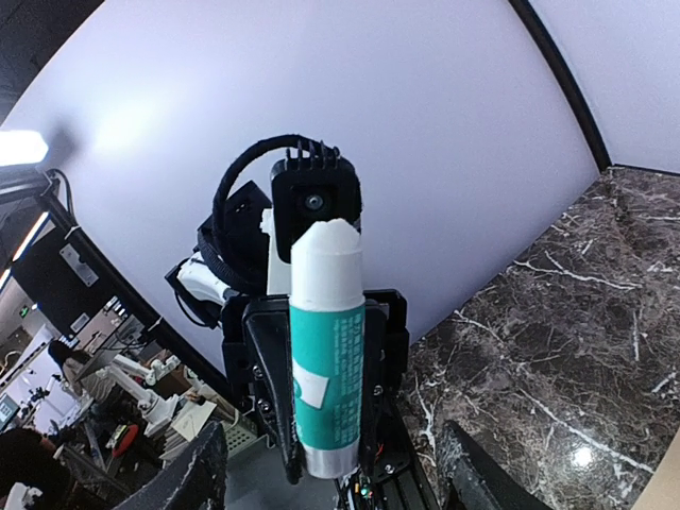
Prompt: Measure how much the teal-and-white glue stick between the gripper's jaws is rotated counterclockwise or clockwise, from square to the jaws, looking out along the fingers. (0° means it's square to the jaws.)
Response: 1 degree counterclockwise

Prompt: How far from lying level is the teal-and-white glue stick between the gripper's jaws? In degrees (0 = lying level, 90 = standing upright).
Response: 52 degrees

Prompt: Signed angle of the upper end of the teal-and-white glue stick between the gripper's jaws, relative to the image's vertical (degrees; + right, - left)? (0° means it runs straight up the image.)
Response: -2

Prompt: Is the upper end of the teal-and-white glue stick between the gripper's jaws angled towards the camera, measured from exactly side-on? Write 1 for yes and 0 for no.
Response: 1

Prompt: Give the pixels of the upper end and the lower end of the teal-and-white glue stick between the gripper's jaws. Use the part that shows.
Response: x=324, y=219 and x=332, y=478

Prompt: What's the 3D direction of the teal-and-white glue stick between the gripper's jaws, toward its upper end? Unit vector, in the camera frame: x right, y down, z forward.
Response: [-0.02, -0.98, -0.20]

